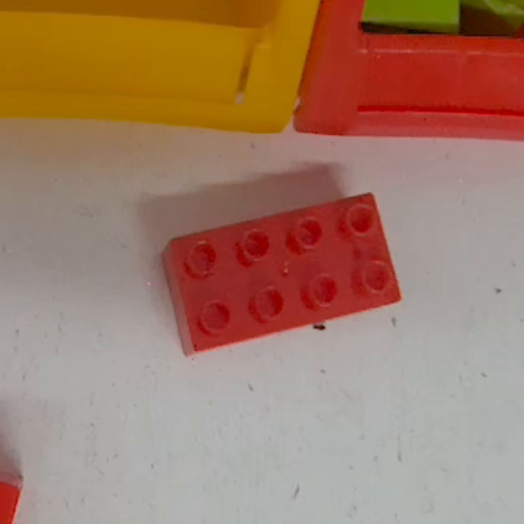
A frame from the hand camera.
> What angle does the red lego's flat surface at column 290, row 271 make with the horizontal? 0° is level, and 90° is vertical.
1°.
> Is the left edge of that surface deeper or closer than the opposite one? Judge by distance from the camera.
Closer.
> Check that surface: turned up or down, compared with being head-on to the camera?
Up.
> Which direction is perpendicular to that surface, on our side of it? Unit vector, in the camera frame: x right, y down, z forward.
(0.26, -0.16, -0.95)
